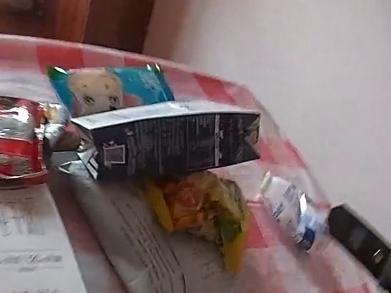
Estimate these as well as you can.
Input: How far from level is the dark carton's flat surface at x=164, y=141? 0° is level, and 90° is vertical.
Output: 64 degrees
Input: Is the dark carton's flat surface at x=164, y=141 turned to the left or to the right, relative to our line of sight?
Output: right
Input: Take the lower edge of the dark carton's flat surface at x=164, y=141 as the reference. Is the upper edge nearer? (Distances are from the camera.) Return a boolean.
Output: true
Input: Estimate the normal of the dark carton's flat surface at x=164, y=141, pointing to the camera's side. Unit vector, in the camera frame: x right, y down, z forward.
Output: (0.53, 0.25, -0.81)
